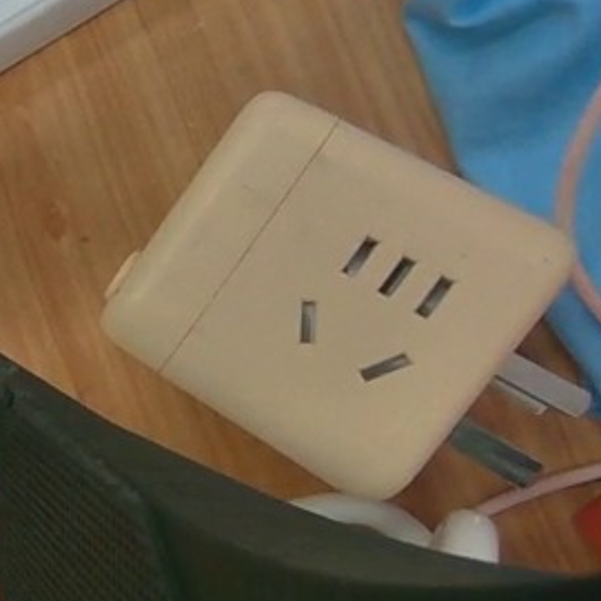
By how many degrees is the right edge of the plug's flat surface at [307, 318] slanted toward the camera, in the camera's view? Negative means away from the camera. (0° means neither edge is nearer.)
-7
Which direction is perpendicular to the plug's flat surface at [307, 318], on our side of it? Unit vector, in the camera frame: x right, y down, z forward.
x=0.12, y=-0.05, z=-0.99
